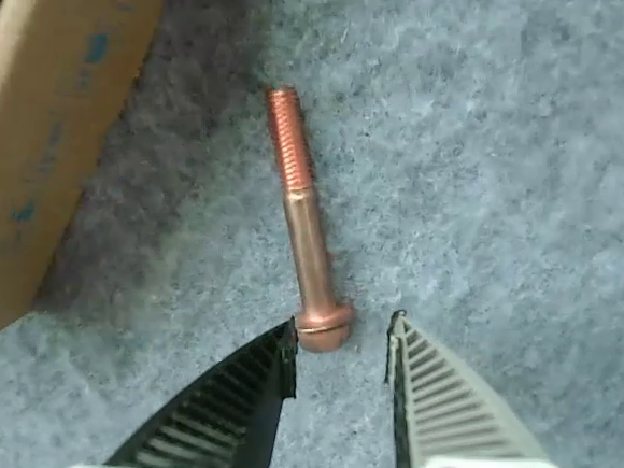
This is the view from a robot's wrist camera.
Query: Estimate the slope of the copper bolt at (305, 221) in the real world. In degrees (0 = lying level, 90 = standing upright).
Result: 5 degrees
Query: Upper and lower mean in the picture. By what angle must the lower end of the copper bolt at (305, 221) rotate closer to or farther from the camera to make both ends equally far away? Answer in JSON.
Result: {"turn": "closer", "degrees": 6}
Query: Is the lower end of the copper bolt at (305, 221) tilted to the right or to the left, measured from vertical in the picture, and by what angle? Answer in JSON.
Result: {"direction": "right", "degrees": 10}
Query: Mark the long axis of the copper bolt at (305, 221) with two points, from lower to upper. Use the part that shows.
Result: (329, 350) and (280, 86)
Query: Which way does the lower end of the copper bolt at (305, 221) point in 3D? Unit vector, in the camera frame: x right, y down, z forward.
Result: [0.18, 0.98, 0.13]
